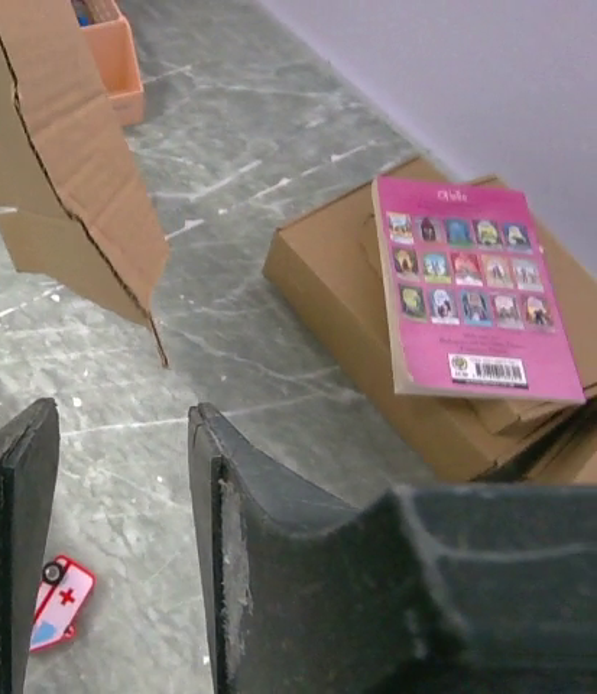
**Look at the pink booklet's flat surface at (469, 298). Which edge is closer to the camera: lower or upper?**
The lower edge.

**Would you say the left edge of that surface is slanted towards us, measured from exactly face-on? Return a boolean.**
True

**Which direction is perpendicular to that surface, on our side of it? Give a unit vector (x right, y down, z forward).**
(0.24, -0.47, -0.85)

